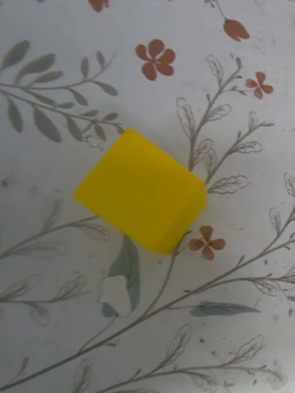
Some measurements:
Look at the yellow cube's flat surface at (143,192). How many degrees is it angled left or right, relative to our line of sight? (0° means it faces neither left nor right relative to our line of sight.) 14° left.
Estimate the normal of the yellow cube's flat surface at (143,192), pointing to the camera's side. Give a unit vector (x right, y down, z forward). (-0.23, -0.19, -0.95)
